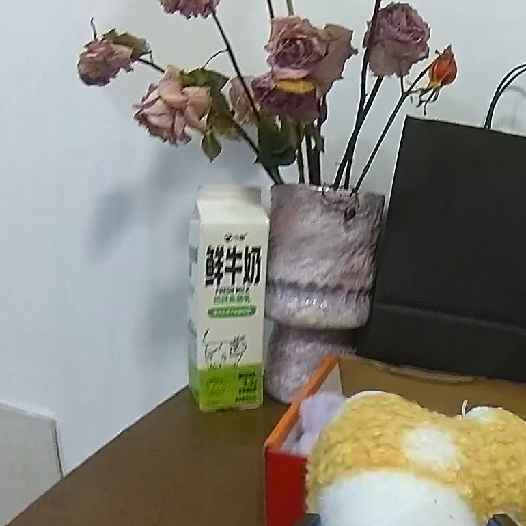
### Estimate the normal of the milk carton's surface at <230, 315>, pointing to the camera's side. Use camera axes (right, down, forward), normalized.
[0.28, 0.12, -0.95]

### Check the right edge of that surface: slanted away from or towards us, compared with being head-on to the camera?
away from us

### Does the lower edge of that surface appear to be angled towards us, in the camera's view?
no

